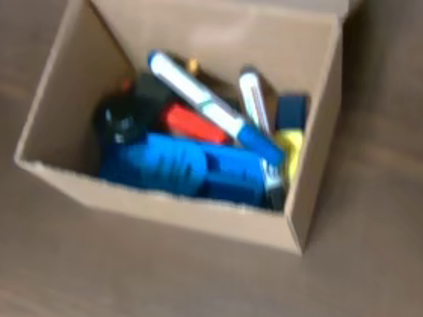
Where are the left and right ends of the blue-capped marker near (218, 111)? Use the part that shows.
(148, 56) and (282, 162)

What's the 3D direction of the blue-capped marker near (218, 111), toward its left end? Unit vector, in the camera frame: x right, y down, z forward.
(-0.71, -0.57, 0.42)

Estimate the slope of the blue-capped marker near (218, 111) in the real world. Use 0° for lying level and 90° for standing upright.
2°

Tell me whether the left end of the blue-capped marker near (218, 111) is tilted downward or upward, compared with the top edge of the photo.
Up

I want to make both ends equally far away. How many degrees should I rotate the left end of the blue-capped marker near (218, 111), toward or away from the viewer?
Turn it toward the viewer by 28°

